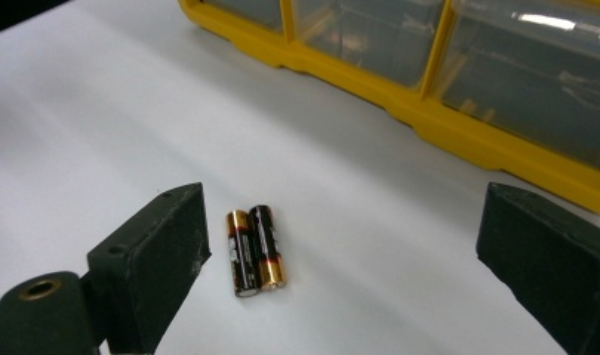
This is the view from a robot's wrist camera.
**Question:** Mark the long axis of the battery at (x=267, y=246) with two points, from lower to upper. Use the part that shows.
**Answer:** (x=274, y=288) and (x=259, y=205)

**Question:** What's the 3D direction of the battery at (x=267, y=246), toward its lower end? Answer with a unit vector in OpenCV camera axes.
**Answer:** [0.22, 0.82, -0.53]

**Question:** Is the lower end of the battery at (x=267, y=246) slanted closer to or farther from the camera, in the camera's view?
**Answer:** closer

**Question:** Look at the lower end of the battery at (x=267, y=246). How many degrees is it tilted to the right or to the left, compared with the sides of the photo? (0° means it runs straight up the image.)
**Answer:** right by 10 degrees

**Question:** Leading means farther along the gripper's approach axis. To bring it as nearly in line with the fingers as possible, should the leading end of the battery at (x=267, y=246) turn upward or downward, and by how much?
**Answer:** turn it down by 40 degrees

